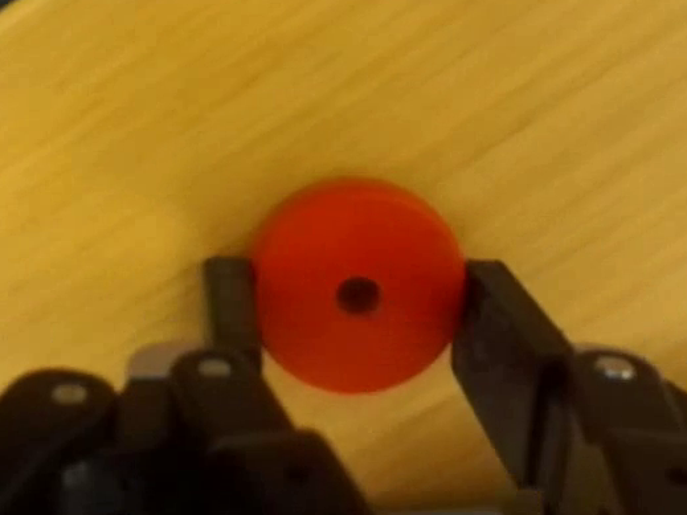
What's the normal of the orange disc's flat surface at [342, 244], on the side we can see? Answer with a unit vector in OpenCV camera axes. [0.17, 0.27, -0.95]
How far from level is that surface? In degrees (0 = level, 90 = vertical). 2 degrees
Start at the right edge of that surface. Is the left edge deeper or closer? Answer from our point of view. closer
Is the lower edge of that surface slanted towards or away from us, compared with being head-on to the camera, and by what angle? 15 degrees away from us
